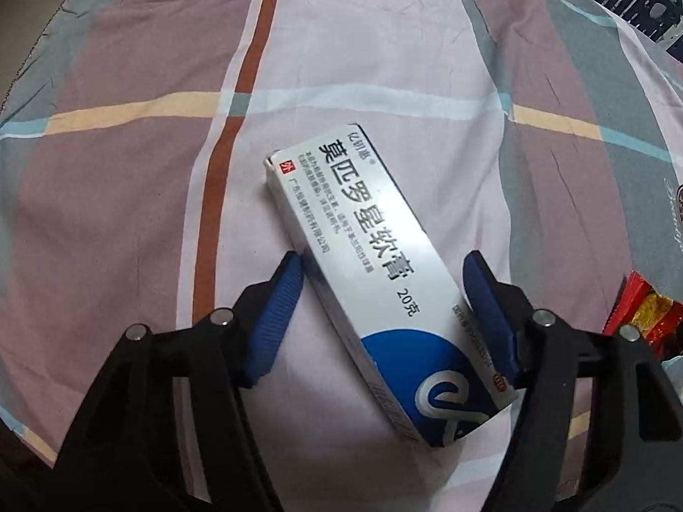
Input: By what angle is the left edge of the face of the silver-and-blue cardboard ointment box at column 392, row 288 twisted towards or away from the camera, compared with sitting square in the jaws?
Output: 5° towards.
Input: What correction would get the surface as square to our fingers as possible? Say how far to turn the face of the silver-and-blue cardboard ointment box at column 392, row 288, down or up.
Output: Turn it 40° down.
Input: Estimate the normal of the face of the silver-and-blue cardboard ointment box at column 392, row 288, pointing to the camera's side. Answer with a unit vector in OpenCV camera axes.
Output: [-0.01, -0.18, -0.98]
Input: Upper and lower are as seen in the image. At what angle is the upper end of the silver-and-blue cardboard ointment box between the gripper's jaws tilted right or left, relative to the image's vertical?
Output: 28° left.
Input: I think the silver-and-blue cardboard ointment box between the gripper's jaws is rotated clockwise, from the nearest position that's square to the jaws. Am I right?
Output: Nope.
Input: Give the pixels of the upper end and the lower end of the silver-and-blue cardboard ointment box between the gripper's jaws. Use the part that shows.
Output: column 309, row 134 and column 469, row 433
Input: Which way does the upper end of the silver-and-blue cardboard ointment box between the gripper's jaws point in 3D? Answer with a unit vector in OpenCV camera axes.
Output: [-0.43, -0.89, 0.17]
